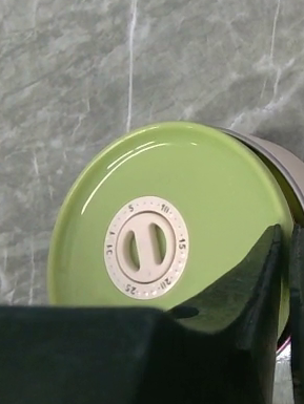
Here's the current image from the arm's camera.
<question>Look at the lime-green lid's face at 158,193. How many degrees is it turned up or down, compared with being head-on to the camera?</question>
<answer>up by 6 degrees</answer>
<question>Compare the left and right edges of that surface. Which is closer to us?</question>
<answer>right</answer>
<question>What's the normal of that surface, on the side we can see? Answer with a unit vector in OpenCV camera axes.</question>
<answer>x=-0.61, y=-0.07, z=-0.79</answer>
